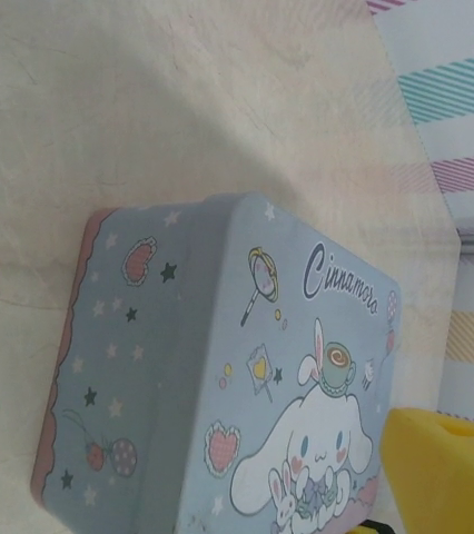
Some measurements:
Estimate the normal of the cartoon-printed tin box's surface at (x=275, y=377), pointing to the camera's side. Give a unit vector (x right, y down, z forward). (0.81, 0.05, -0.58)
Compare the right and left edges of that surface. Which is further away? right
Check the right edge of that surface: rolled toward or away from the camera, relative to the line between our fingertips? away
